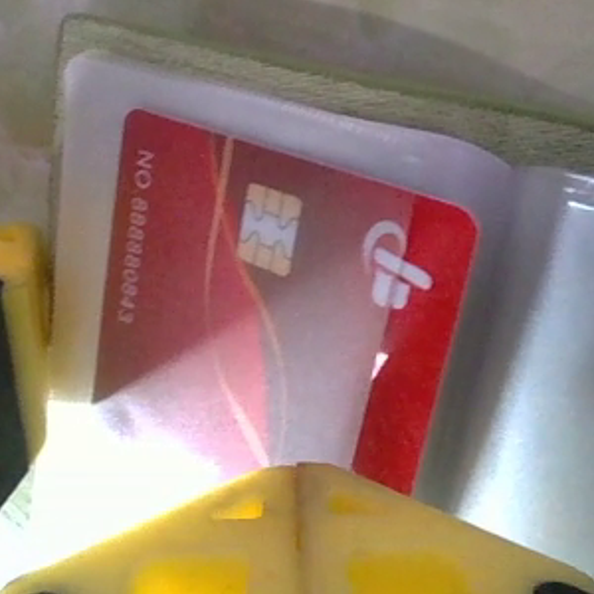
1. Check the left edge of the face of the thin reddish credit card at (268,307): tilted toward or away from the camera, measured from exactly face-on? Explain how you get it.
Normal (right, down, forward): x=-0.50, y=0.28, z=-0.82
Result: Away
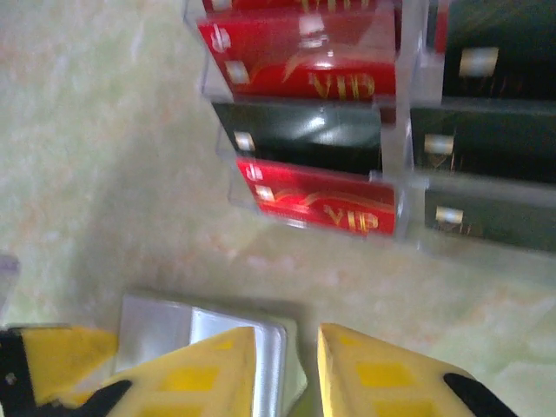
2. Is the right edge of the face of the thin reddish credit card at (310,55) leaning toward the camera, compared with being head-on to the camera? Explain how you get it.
Normal (right, down, forward): x=-0.40, y=0.78, z=-0.48
Result: Yes
